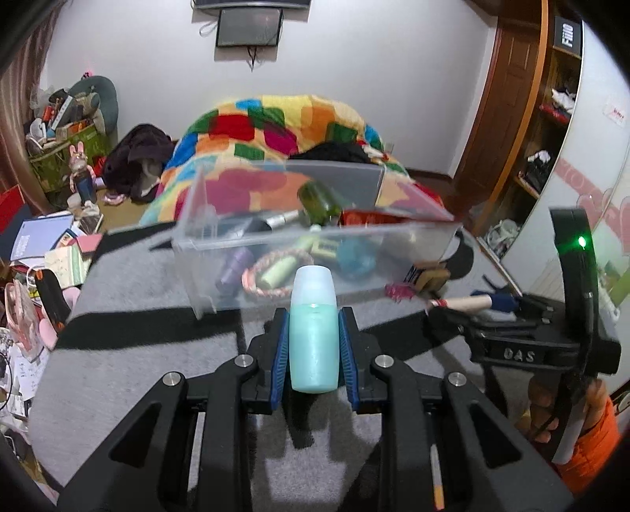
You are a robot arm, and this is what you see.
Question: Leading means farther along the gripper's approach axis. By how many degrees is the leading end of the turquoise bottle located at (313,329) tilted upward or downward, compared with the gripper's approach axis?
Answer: 34° up

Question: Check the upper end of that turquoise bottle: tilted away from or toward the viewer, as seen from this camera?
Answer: away

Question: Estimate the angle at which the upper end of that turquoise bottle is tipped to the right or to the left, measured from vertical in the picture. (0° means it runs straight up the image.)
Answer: 2° left

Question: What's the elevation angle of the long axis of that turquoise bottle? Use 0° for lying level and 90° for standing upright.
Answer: 11°

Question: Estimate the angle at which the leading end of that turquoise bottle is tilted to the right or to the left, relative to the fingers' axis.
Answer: 2° left

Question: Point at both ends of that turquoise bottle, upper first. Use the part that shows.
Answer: (312,264) and (315,393)

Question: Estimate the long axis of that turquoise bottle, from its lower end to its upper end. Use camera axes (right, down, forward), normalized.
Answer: (-0.03, -0.76, 0.64)

